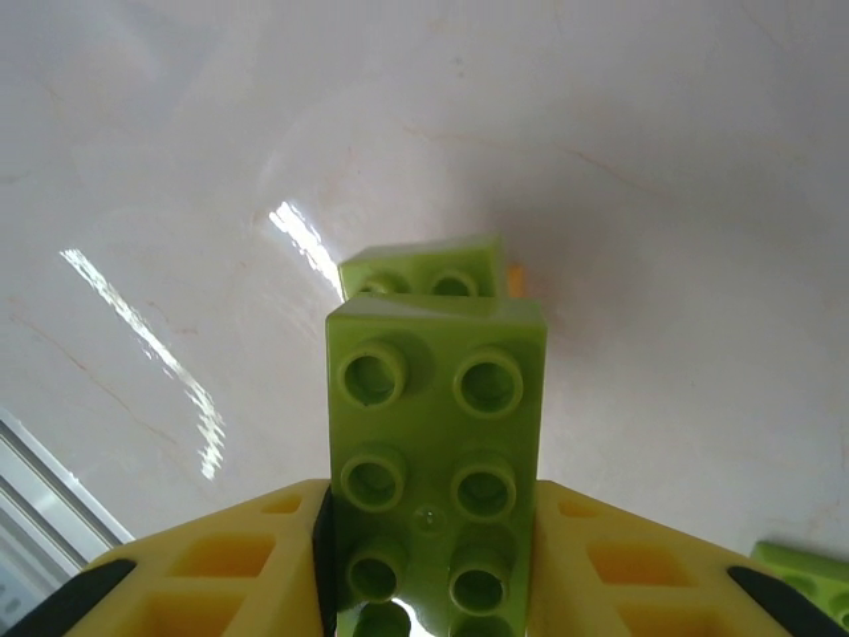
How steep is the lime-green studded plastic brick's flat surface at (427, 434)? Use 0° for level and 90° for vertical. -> 10°
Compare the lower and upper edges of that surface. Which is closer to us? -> upper
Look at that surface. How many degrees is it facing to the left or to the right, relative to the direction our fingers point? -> 6° left
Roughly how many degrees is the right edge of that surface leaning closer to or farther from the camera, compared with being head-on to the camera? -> 7° closer
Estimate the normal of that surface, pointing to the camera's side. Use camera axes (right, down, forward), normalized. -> x=-0.11, y=0.22, z=-0.97
